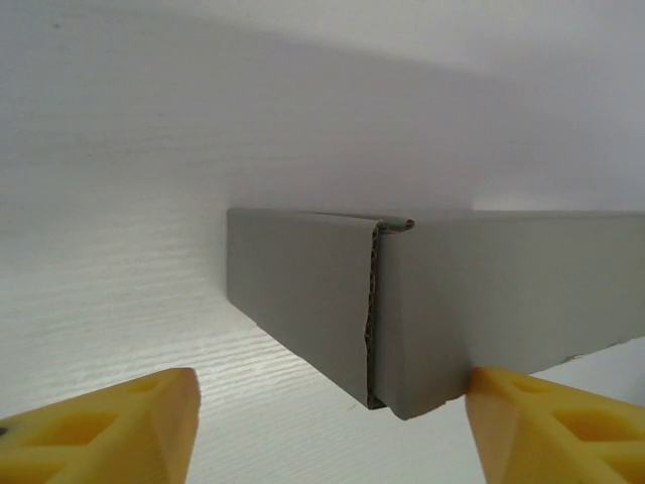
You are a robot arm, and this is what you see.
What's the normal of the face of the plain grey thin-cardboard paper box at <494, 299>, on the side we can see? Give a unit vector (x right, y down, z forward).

x=0.51, y=0.10, z=-0.86

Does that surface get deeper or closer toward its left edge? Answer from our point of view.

Closer.

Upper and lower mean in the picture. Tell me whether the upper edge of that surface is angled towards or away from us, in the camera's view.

Towards us.

